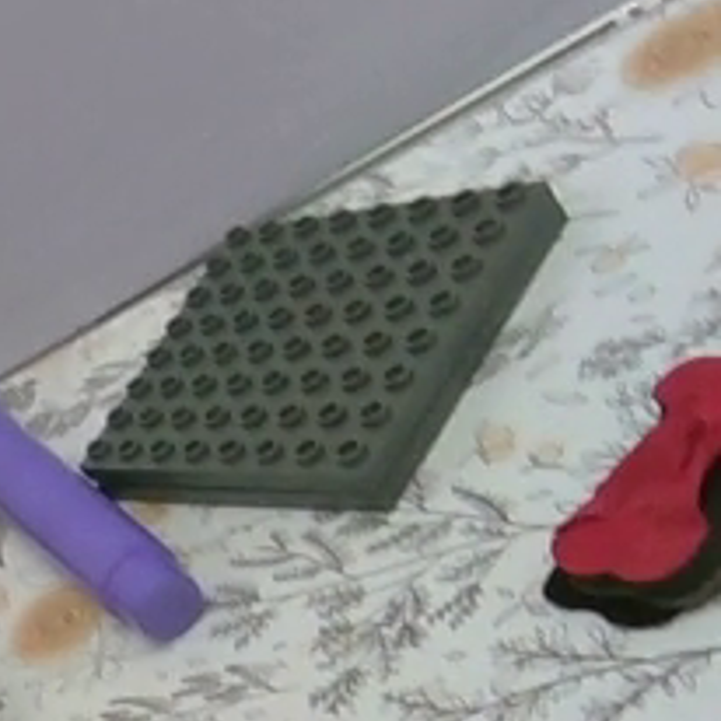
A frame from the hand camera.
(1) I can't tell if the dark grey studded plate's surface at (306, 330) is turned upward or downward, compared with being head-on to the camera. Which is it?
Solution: Upward.
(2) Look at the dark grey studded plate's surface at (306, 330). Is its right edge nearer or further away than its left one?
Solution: Nearer.
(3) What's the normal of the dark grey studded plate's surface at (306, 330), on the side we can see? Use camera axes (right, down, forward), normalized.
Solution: [-0.43, -0.67, -0.61]
